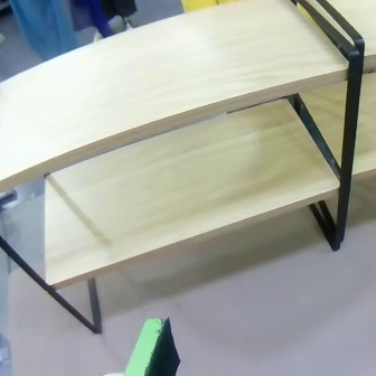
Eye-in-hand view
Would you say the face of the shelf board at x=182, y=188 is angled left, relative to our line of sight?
Yes
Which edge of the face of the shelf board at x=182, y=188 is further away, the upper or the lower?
The upper edge
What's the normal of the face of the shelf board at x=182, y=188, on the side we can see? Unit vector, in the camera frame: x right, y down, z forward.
x=-0.23, y=-0.63, z=-0.74
